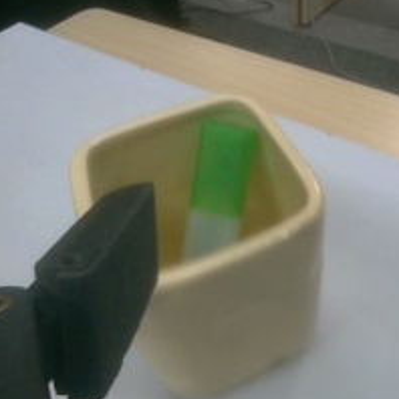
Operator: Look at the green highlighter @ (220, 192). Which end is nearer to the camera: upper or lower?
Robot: Upper.
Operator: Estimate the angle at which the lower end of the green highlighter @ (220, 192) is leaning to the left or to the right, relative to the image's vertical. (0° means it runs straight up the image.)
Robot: Left by 10°.
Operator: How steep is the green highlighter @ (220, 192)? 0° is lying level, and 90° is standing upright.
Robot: 48°.
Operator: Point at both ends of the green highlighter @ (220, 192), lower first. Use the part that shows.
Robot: (208, 262) and (233, 124)
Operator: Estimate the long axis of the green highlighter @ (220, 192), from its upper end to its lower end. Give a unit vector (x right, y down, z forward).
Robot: (-0.16, 0.96, 0.21)
